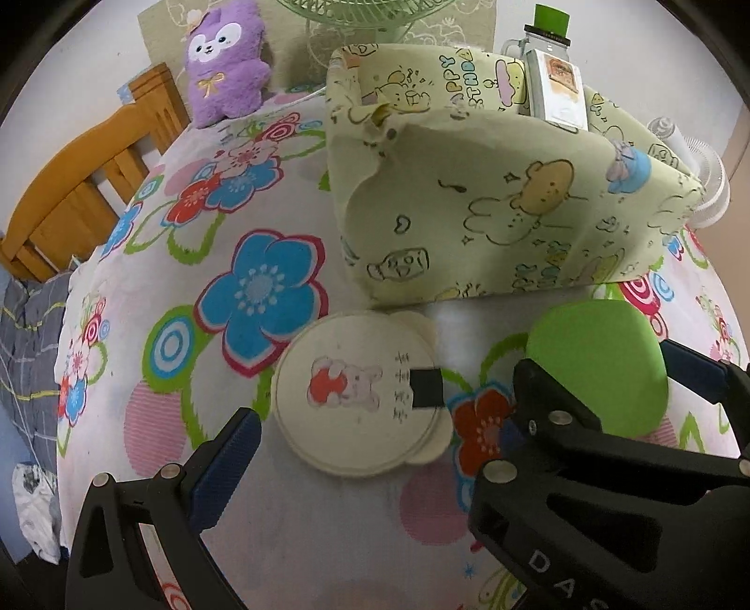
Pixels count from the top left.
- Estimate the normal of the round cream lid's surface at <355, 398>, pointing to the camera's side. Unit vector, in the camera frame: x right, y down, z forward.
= x=-0.06, y=-0.51, z=-0.86
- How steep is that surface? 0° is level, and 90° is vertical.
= 1 deg
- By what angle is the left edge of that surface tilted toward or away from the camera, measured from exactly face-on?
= 8 deg away
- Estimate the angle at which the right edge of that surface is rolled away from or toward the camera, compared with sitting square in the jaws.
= 4 deg toward
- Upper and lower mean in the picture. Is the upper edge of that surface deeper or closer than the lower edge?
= deeper
